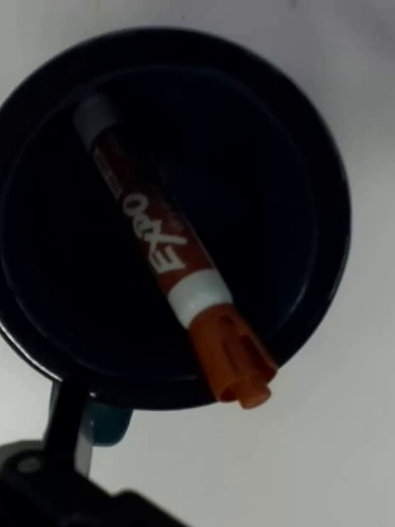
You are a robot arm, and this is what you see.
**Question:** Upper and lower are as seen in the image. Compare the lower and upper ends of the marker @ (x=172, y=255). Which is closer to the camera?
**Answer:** Lower.

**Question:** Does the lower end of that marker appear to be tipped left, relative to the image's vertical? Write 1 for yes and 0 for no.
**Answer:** 0

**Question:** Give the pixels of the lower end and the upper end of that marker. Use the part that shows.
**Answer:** (x=260, y=404) and (x=82, y=101)

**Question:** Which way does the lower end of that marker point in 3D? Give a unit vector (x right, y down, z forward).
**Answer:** [0.46, 0.76, -0.45]

